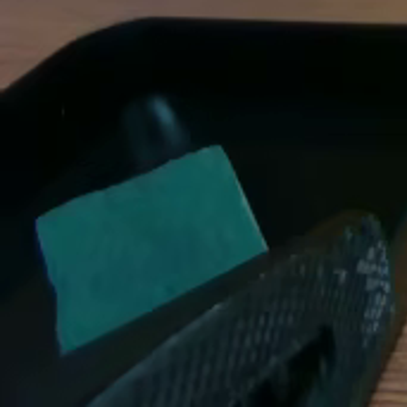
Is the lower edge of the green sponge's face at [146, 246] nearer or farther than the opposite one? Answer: Nearer
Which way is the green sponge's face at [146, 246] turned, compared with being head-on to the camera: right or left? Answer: Left
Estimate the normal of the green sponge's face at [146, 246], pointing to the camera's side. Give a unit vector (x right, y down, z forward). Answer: [-0.27, -0.70, -0.66]
